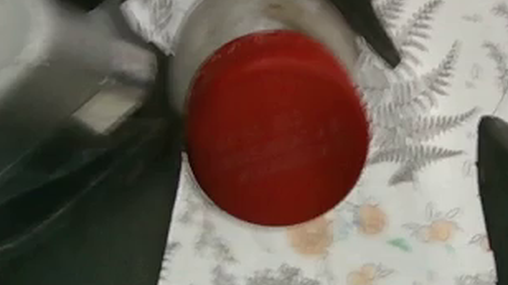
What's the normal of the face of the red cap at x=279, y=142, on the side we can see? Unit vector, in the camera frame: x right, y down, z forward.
x=0.06, y=0.39, z=-0.92
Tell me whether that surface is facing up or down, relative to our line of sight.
down
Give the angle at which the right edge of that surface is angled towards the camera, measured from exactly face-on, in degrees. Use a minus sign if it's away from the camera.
-6
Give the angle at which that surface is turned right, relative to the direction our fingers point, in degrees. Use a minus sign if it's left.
12
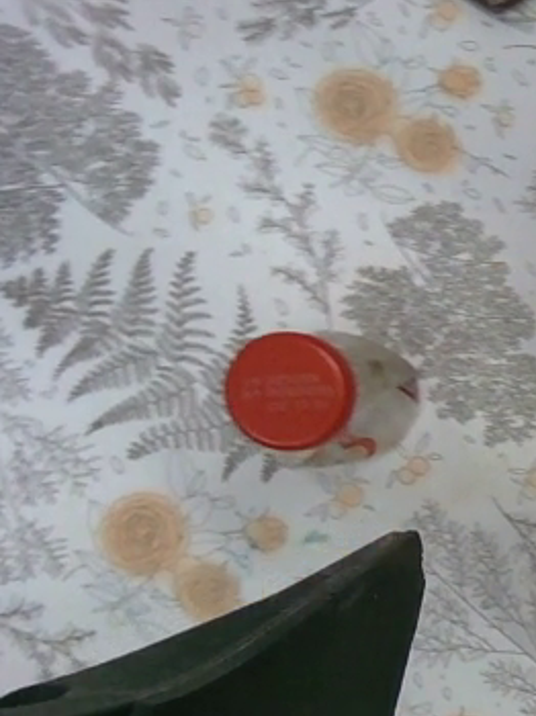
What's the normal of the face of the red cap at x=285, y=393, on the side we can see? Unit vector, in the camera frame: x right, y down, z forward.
x=-0.26, y=-0.10, z=-0.96
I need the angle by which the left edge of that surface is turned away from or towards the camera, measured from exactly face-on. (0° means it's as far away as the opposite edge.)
14° away
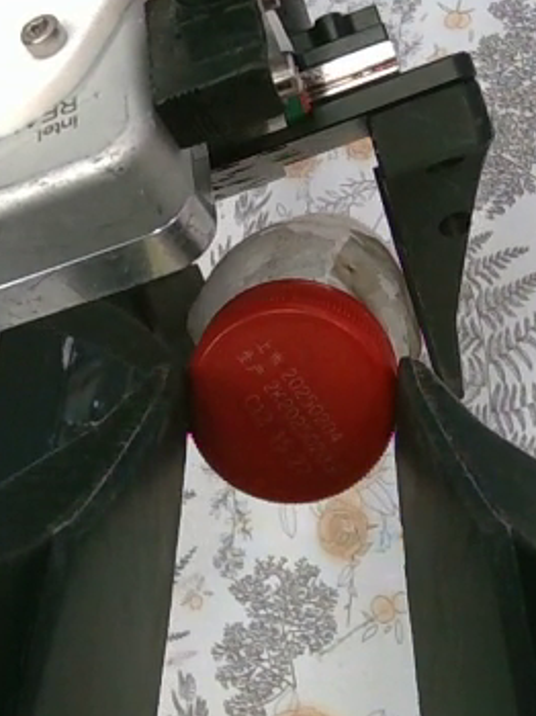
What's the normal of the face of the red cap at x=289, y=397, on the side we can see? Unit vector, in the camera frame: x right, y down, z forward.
x=-0.11, y=0.32, z=-0.94
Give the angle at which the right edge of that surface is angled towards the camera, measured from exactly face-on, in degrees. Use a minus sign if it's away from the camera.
5
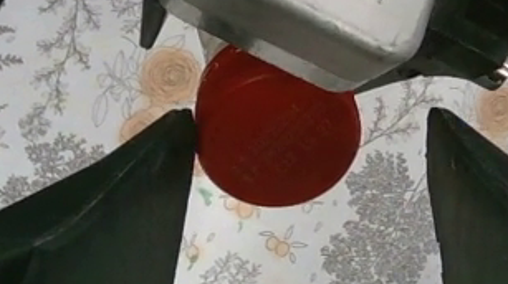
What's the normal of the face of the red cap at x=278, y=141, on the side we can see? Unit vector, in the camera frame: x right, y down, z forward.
x=-0.04, y=0.55, z=-0.83
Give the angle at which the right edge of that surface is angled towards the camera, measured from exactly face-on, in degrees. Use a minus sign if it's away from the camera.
0
